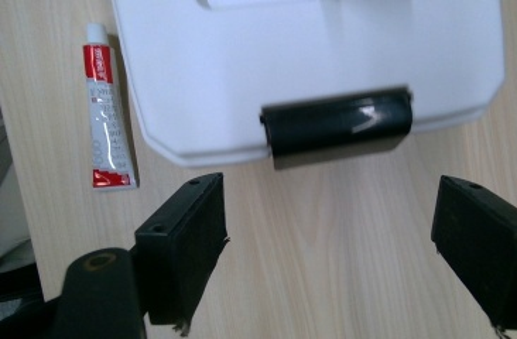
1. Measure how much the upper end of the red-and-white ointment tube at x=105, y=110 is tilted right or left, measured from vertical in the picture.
left by 7°
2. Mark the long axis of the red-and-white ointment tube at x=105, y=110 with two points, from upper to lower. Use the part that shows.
x=94, y=23 and x=115, y=189
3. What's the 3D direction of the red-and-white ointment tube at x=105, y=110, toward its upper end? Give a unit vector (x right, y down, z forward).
[-0.05, -0.99, -0.16]
